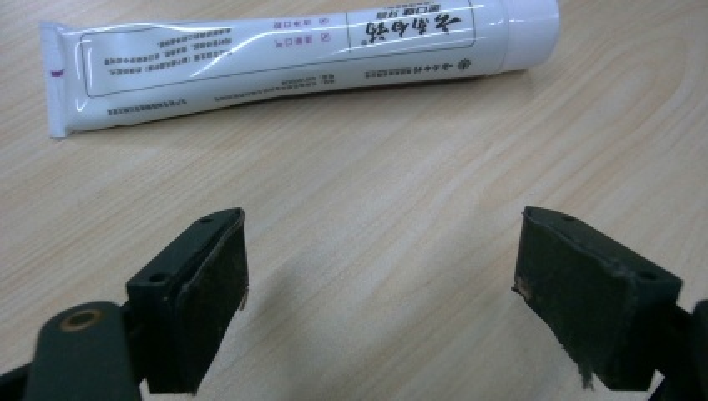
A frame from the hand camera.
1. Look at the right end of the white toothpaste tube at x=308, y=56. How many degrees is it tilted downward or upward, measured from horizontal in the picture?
upward by 6°
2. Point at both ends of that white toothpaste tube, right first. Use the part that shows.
x=558, y=32 and x=29, y=84
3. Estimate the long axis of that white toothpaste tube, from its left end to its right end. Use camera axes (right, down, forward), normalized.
x=1.00, y=-0.08, z=-0.06
